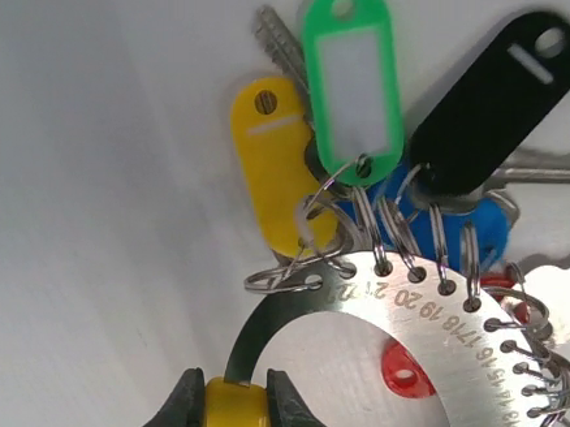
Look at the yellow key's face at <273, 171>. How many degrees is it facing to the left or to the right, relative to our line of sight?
Left by 7 deg.
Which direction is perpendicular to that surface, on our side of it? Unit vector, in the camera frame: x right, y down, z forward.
(-0.11, 0.19, -0.98)
